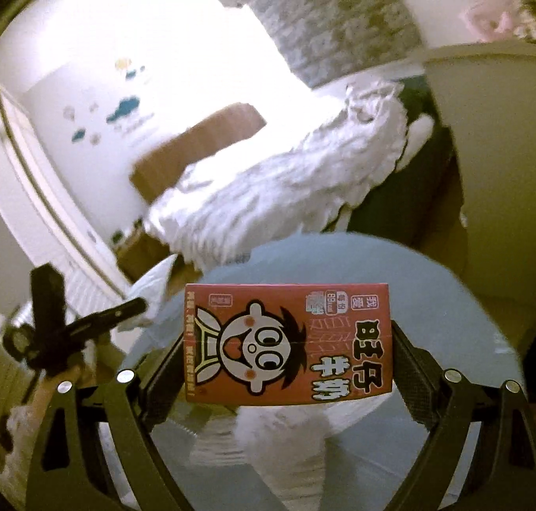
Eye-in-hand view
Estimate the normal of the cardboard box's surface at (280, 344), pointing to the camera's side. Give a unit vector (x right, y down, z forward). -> x=-0.01, y=-0.34, z=-0.94
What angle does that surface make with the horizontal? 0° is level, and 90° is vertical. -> 45 degrees
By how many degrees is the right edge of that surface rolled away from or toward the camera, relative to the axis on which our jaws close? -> away from the camera by 3 degrees
